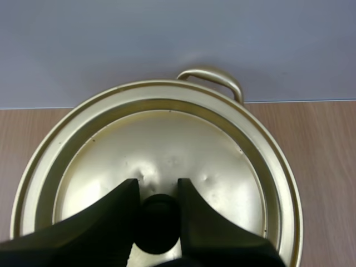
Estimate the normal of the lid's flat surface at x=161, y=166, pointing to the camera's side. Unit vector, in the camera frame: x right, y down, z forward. x=-0.04, y=-0.19, z=-0.98
